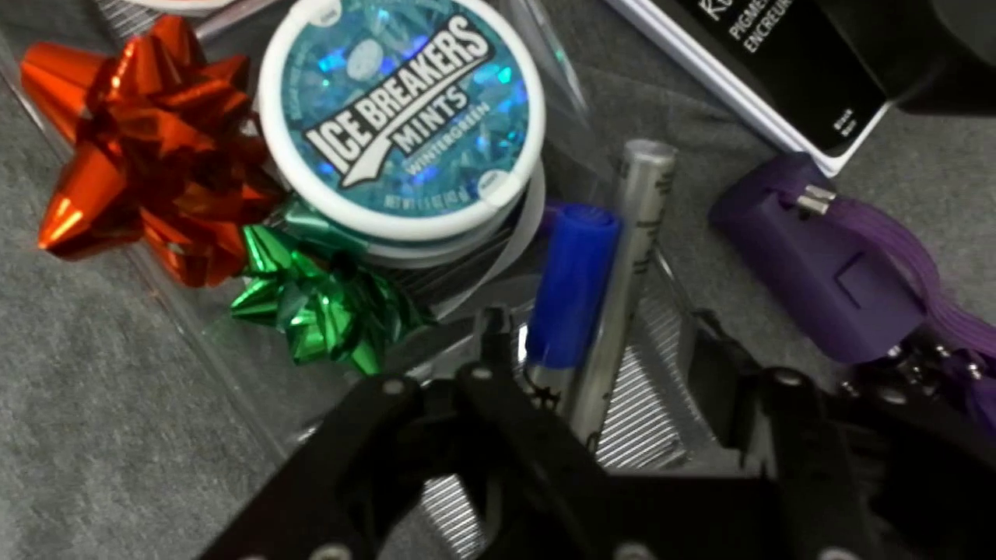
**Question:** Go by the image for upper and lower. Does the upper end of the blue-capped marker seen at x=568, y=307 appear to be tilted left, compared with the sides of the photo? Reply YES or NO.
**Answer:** NO

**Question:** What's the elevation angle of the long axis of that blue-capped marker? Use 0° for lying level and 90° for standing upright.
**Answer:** 16 deg.

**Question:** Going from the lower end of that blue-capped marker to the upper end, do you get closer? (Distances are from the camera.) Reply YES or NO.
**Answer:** YES

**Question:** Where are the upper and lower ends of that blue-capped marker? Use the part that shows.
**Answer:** x=593, y=207 and x=543, y=408

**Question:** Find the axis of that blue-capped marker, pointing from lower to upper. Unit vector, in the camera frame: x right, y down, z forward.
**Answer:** (0.17, -0.90, -0.41)

